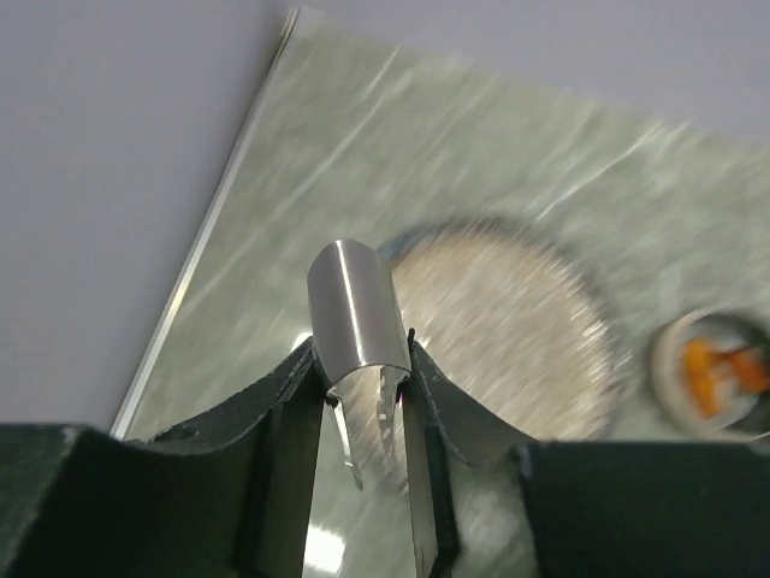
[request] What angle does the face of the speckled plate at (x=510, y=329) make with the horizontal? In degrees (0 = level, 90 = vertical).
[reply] 1 degree
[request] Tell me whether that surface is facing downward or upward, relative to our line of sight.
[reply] up
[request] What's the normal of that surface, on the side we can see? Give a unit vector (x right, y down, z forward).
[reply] (0.00, -0.24, -0.97)
